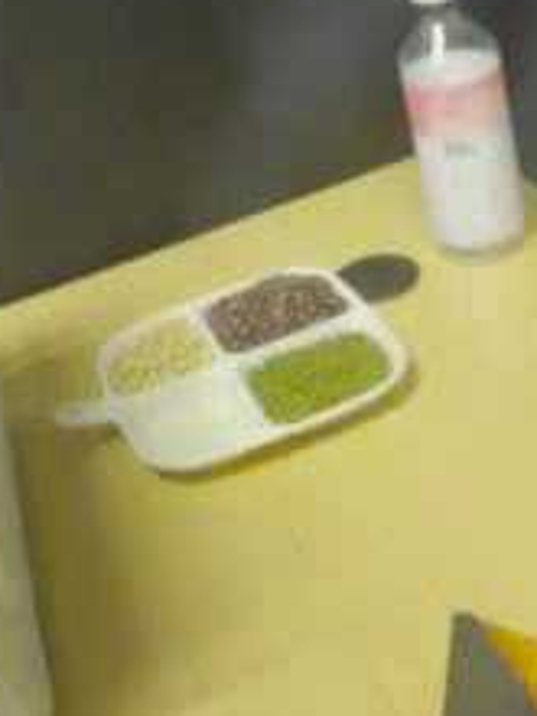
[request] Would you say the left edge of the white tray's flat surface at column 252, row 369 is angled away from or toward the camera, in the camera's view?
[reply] away
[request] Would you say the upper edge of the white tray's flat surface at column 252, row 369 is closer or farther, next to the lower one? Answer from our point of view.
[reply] farther
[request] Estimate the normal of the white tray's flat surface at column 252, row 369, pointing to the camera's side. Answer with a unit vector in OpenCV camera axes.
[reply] (-0.27, -0.73, -0.63)
